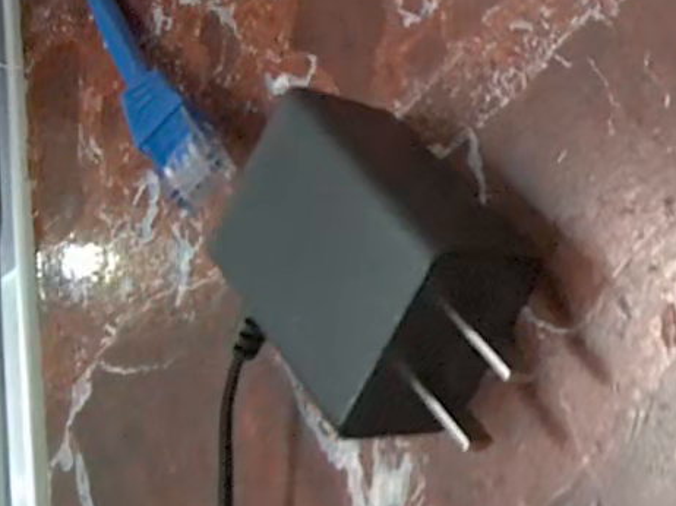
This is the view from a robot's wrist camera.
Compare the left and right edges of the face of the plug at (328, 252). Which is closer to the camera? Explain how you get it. Normal (right, down, forward): (-0.75, -0.13, -0.65)
Result: Right
